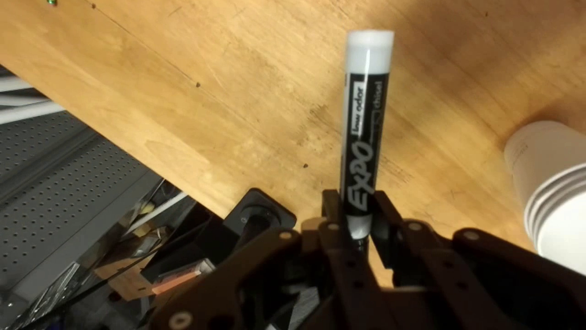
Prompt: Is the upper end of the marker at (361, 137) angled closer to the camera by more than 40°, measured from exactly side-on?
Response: No

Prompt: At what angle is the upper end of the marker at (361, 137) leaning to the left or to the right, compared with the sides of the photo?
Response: Right by 4°

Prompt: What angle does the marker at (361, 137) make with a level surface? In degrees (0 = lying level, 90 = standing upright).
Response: 4°

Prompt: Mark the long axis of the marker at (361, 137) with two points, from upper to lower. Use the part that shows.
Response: (370, 30) and (354, 239)

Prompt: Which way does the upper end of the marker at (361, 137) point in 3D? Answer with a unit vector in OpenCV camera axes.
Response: x=-0.01, y=-0.91, z=-0.41

